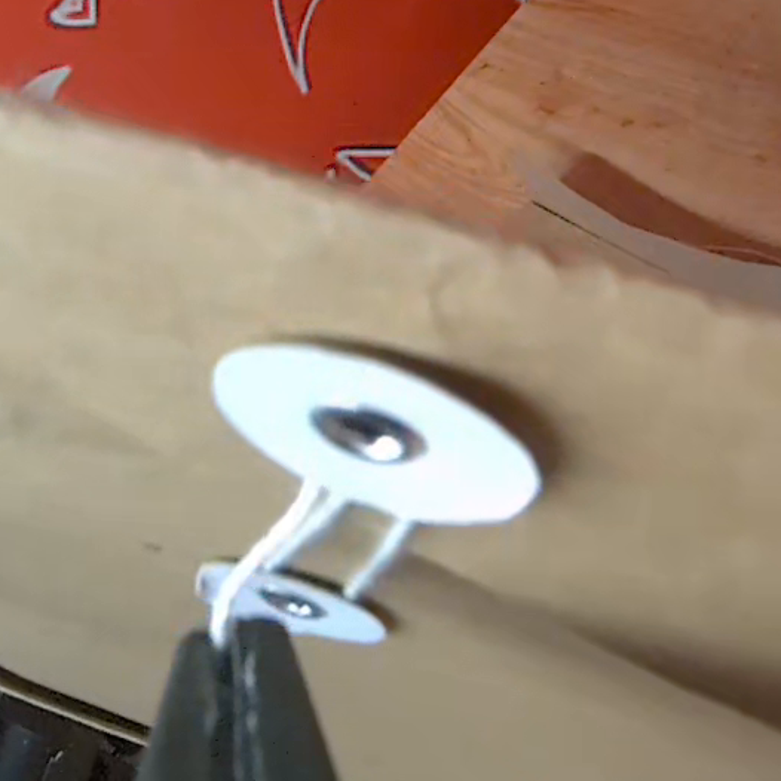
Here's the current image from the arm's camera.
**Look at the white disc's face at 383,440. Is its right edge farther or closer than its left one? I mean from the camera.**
closer

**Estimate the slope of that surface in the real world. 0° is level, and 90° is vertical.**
90°

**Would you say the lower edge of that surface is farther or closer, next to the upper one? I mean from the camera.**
farther

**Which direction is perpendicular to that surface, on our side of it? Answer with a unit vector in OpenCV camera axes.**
x=-0.22, y=0.86, z=-0.47

